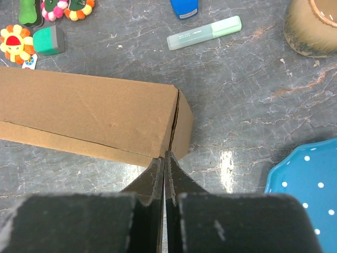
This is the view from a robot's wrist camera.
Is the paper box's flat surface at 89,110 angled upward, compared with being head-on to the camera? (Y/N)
Y
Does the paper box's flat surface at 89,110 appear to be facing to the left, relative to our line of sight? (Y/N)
Y
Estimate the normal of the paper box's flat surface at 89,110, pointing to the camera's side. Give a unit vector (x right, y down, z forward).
x=-0.08, y=-0.51, z=-0.85
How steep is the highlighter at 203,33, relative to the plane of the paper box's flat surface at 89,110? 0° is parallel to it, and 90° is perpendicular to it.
11°.
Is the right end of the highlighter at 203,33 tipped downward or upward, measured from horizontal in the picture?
Up.
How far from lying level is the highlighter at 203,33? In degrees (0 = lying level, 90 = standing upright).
2°.
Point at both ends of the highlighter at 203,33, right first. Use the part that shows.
241,22 and 167,44
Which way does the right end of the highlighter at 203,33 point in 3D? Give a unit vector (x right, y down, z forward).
x=0.96, y=-0.22, z=-0.19
